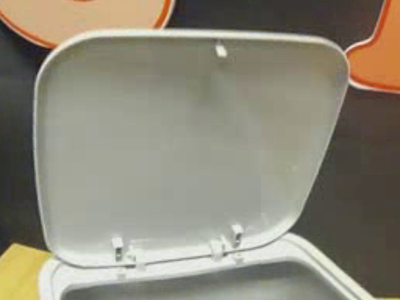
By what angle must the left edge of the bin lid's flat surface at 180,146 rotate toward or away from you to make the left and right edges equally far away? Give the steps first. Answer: Normal (right, down, forward): x=0.32, y=0.57, z=-0.75
Result: Turn it 20 deg away from me.
